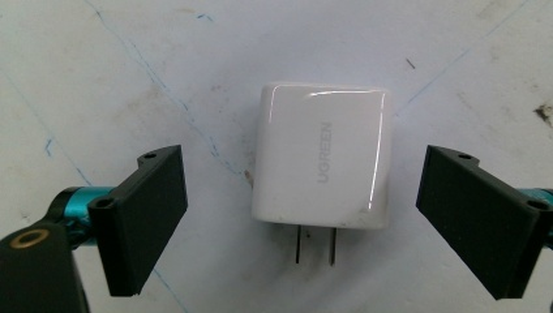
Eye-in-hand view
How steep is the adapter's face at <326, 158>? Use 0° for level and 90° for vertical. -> 1 degree.
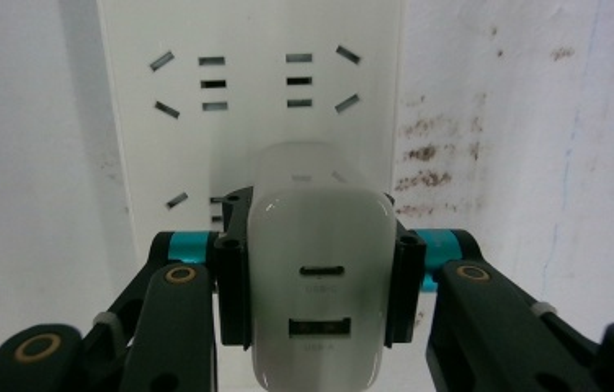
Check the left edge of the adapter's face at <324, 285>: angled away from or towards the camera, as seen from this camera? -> Towards.
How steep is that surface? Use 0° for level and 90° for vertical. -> 1 degree.
